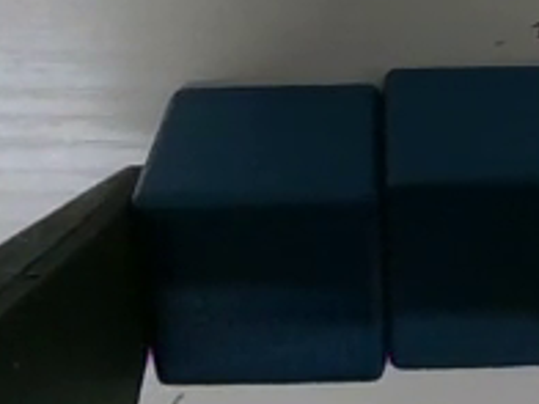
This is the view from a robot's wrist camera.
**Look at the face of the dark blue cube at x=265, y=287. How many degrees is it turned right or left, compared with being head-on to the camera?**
6° left

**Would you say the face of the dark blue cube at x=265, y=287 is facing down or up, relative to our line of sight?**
Down

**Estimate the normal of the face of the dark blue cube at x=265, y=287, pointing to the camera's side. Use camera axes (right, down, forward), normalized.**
[-0.09, 0.50, -0.86]

